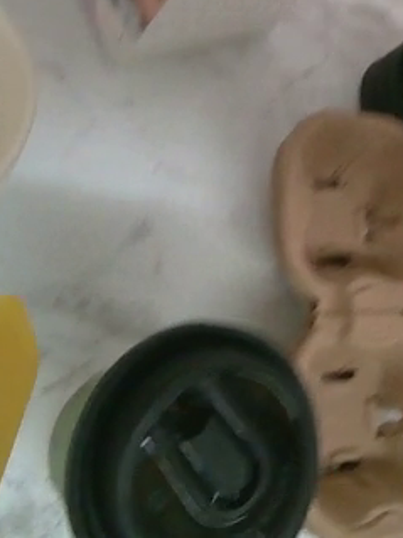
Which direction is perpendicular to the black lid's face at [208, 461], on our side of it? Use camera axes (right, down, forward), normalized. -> x=0.38, y=-0.05, z=-0.93
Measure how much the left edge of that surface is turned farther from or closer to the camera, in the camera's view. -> 24 degrees closer to the camera.
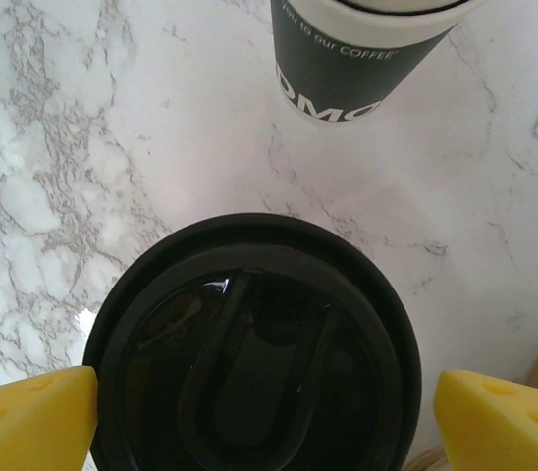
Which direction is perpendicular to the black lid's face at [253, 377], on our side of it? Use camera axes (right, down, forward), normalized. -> x=-0.05, y=-0.06, z=-1.00
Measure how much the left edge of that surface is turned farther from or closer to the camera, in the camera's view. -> 5 degrees farther from the camera.
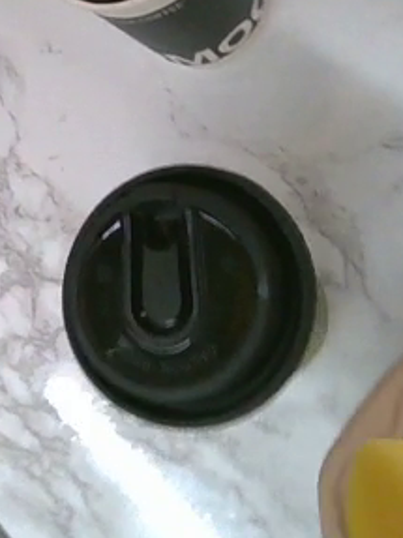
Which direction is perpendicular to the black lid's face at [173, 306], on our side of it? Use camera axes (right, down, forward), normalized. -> x=-0.33, y=-0.04, z=-0.94
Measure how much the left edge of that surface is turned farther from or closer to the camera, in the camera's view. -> 22 degrees farther from the camera.
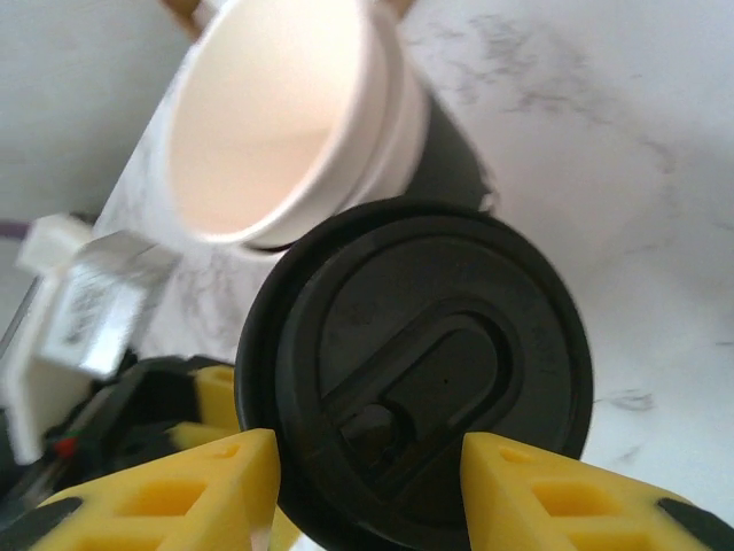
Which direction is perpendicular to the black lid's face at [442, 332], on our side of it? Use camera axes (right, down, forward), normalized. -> x=0.23, y=-0.09, z=-0.97
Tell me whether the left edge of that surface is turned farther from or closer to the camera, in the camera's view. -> Closer to the camera.
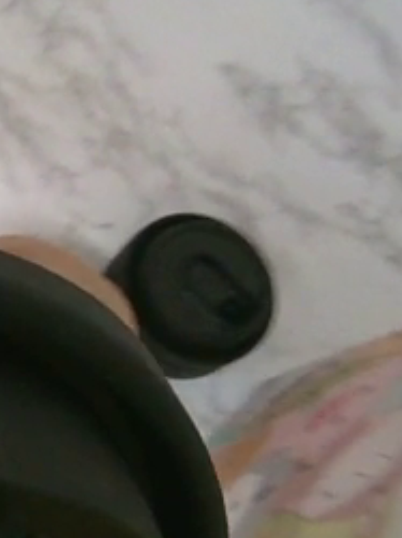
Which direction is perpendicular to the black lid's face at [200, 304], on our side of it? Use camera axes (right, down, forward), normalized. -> x=0.39, y=-0.35, z=-0.85
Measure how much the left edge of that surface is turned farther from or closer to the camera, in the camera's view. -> 25 degrees closer to the camera.
